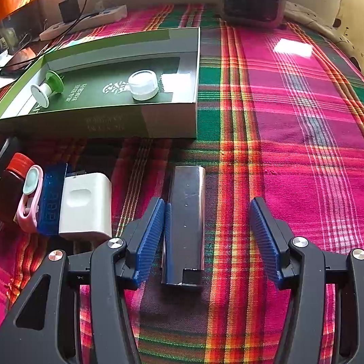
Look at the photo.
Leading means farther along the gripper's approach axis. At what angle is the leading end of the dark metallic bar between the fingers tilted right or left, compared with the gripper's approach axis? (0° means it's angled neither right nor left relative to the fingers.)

1° right

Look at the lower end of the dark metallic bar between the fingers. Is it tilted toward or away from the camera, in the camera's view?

toward

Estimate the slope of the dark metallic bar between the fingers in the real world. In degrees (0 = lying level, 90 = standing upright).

4°

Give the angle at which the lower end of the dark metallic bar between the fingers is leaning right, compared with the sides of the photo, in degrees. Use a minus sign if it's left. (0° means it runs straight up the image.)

-4

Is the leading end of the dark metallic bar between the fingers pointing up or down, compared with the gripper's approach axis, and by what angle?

33° up

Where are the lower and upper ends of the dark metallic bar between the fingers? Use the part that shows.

(181, 288) and (189, 164)

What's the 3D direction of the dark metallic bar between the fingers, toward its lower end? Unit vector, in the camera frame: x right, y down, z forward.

x=-0.08, y=0.84, z=-0.54

